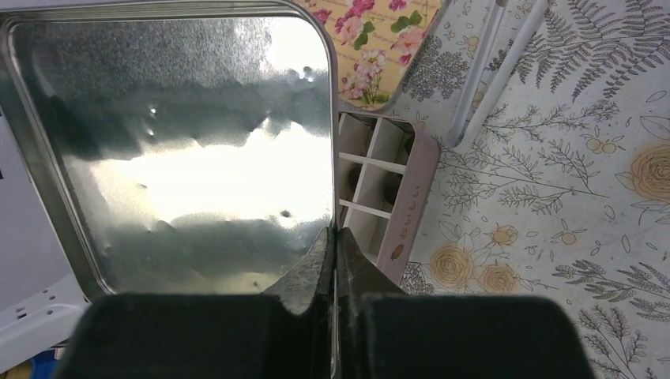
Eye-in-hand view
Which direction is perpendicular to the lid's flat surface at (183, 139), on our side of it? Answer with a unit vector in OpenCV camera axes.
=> (-0.24, 0.37, -0.90)
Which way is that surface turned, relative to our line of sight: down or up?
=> Down.
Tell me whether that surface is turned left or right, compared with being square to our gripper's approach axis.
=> Left.
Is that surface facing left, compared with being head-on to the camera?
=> Yes.
